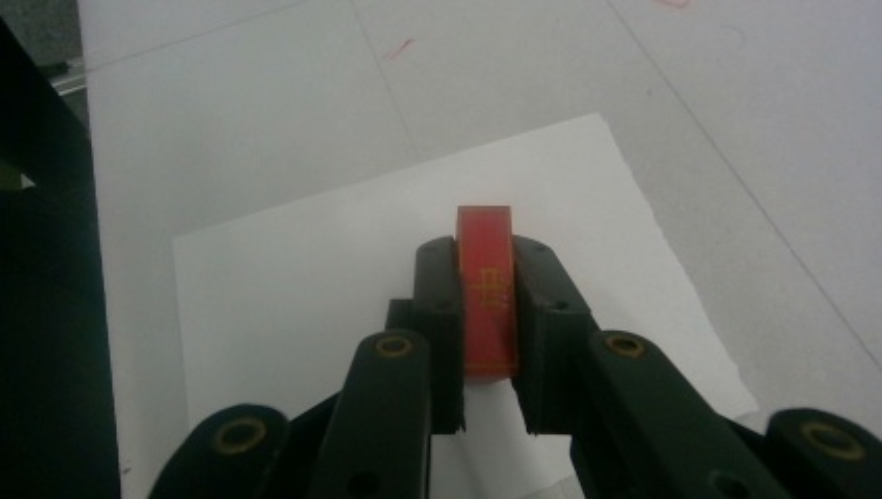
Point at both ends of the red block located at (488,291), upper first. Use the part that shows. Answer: (481,205) and (494,381)
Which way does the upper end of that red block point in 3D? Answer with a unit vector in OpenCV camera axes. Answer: x=-0.03, y=-0.92, z=0.39
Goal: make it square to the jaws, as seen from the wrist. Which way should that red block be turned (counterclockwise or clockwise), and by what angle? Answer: turn it CW by 3°
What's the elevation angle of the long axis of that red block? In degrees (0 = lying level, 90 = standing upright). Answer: 2°
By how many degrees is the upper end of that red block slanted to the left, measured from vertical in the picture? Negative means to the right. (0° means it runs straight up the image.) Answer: 4
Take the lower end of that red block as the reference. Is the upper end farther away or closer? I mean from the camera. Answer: farther away
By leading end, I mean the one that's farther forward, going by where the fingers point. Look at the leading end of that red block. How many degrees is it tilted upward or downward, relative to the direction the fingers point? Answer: up by 49°
